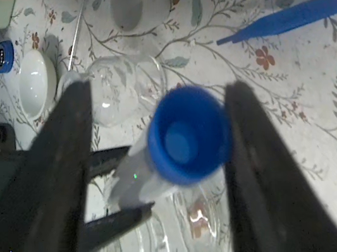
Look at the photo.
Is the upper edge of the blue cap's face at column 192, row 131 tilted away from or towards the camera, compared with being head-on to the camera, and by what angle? 2° towards
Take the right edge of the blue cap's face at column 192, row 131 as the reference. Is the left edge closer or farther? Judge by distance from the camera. Farther
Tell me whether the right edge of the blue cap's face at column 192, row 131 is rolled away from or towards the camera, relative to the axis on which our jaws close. Towards
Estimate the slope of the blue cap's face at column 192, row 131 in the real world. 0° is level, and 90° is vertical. 34°
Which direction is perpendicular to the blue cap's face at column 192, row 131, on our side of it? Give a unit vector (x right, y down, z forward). x=-0.26, y=0.02, z=-0.97
